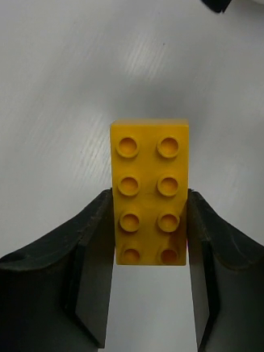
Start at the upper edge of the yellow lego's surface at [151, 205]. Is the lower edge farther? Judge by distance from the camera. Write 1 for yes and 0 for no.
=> 1
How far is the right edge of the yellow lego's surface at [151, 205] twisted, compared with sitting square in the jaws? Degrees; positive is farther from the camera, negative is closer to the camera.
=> 0
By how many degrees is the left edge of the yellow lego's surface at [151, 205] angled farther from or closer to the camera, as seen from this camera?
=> farther by 2 deg
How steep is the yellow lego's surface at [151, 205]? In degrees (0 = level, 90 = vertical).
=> 22 deg
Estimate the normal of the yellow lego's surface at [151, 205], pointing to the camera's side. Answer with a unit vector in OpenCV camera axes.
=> (-0.09, 0.28, -0.96)
